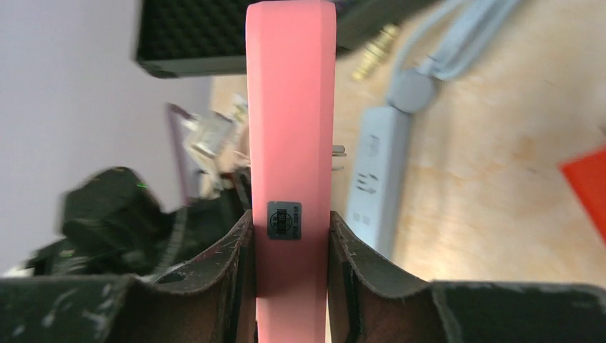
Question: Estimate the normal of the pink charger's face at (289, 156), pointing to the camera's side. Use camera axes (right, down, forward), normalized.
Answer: (-0.01, 0.25, -0.97)

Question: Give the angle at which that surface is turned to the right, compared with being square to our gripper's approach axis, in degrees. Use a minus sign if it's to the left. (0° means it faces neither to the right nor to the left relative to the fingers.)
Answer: -1

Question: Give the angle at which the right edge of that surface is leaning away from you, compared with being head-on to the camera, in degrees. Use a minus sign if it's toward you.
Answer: -3

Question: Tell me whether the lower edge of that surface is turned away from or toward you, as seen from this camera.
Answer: Away from me.

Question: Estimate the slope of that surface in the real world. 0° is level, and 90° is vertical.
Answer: 56 degrees.

